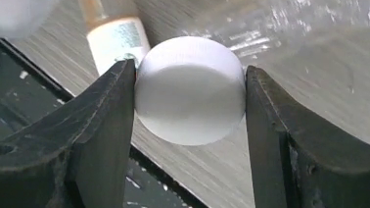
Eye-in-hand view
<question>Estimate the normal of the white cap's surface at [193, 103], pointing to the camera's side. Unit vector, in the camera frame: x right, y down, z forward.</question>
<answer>x=-0.08, y=0.49, z=-0.87</answer>
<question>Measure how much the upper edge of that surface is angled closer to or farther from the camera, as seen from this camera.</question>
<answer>30° closer.</answer>
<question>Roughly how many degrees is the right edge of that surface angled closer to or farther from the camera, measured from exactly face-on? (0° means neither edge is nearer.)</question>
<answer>4° closer.</answer>
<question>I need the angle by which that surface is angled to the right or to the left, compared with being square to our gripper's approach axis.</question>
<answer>3° left.</answer>
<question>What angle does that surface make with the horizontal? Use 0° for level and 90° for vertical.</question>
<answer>26°.</answer>
